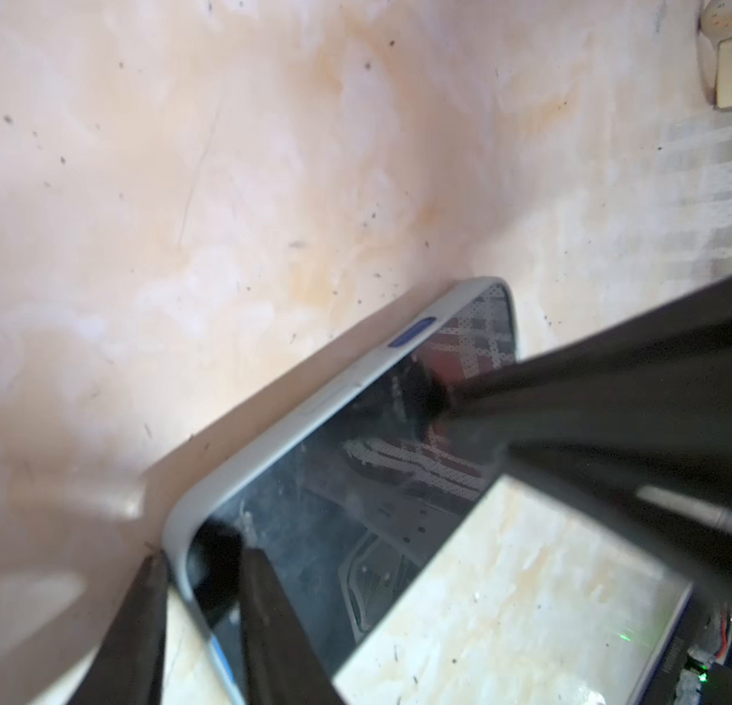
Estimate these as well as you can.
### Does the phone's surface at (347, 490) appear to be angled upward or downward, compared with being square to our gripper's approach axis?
up

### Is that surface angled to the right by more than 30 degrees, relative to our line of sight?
yes

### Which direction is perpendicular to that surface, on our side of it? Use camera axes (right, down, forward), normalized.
(0.76, 0.03, -0.65)

